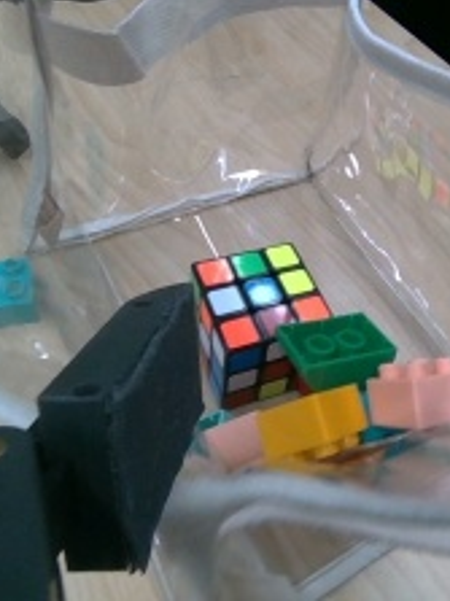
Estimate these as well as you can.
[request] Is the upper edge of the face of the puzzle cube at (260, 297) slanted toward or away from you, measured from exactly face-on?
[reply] Away.
